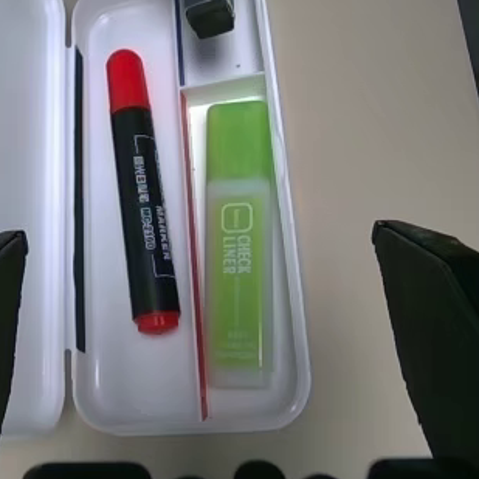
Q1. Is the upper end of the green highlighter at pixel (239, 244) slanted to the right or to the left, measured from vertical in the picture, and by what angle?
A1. 0 degrees

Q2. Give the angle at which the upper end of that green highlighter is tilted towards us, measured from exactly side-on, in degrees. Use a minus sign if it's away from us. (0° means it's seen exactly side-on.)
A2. -17

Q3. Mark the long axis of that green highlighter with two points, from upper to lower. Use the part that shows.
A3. (238, 101) and (239, 388)

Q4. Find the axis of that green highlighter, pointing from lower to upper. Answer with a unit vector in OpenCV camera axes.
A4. (0.00, -0.96, 0.29)

